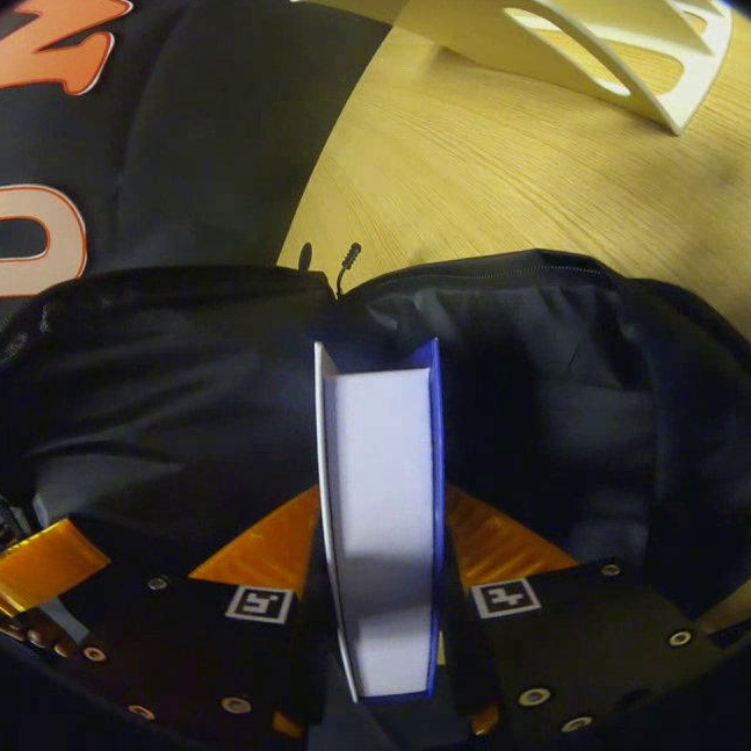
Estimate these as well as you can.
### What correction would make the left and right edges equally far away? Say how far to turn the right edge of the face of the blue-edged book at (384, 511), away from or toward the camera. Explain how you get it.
Normal (right, down, forward): [-0.05, -0.11, -0.99]
Result: Turn it away from the camera by 2°

